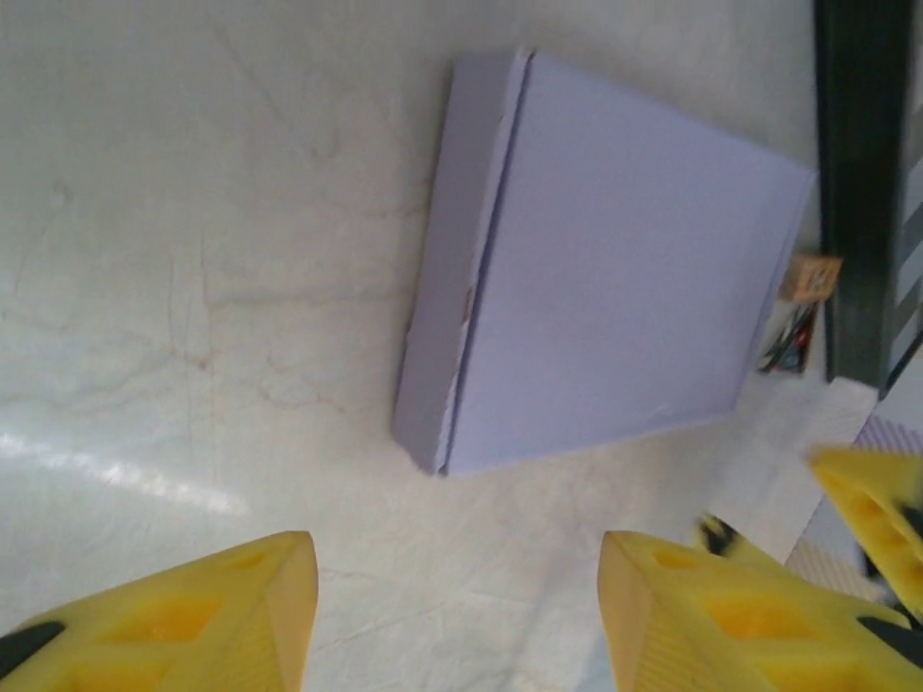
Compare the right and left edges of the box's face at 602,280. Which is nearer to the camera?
the left edge
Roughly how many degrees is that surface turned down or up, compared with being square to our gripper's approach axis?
1 degree up
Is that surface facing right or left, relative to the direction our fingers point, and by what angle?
36 degrees right
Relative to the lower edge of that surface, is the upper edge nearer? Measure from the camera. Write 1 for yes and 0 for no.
1
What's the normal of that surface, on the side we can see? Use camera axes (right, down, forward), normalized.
[0.59, 0.33, -0.73]
